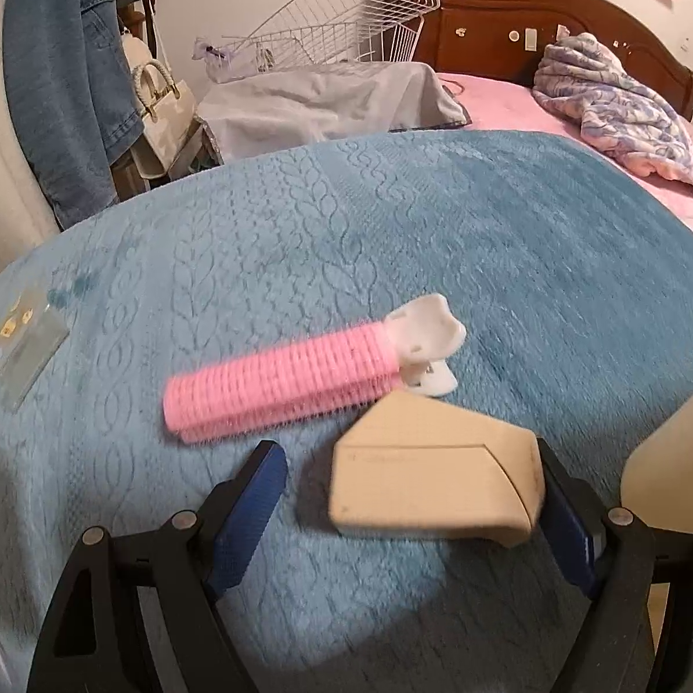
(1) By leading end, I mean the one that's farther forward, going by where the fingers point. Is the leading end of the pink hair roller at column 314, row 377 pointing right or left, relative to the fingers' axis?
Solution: right
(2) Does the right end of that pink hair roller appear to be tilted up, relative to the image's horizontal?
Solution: yep
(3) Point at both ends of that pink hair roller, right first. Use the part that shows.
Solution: column 467, row 336 and column 163, row 417
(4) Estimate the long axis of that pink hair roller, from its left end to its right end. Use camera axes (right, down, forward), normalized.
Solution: [0.97, -0.25, 0.06]
